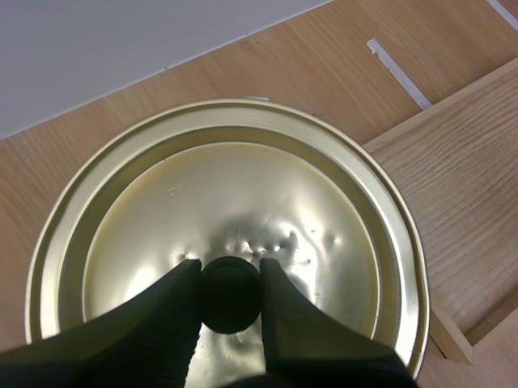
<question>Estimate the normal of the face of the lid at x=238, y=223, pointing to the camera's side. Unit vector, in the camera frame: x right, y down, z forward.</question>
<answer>x=0.03, y=-0.14, z=-0.99</answer>
